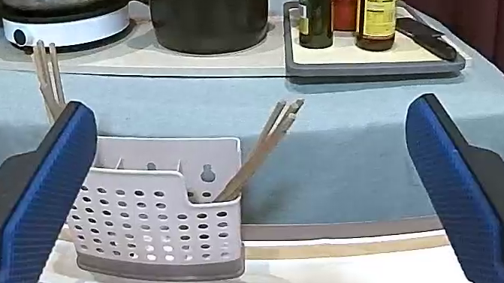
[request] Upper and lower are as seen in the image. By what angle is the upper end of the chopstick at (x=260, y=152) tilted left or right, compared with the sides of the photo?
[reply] 36 degrees right
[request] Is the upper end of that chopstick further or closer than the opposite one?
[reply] closer
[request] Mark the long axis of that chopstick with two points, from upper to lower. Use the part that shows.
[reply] (x=300, y=97) and (x=220, y=205)
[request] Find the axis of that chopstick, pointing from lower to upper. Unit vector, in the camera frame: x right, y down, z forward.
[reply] [0.39, -0.58, -0.72]
